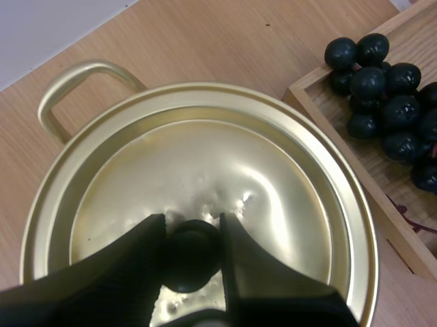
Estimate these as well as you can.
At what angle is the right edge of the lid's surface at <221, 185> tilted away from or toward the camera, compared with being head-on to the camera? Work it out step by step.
Normal (right, down, forward): (-0.09, -0.10, -0.99)
Result: toward by 5 degrees
